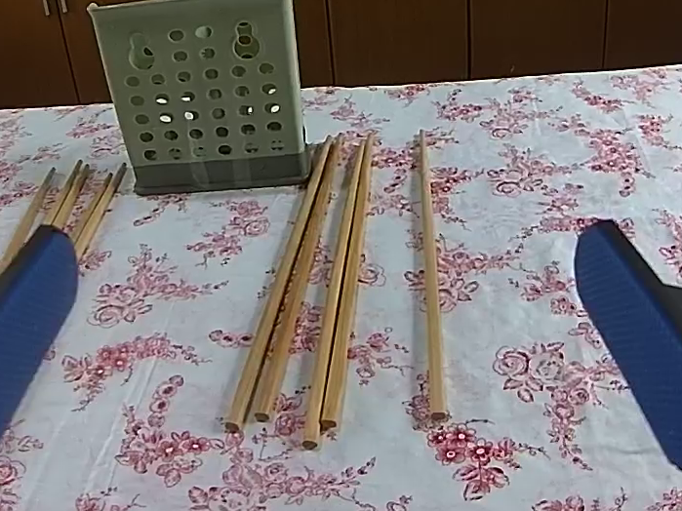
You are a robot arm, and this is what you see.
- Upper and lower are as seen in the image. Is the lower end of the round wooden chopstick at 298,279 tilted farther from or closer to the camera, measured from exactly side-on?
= Closer.
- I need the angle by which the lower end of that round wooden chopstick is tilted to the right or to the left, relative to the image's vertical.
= 16° left.
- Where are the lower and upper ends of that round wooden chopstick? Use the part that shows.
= 258,421 and 338,136
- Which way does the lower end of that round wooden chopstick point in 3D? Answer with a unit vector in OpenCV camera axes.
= (-0.13, 0.65, -0.75)
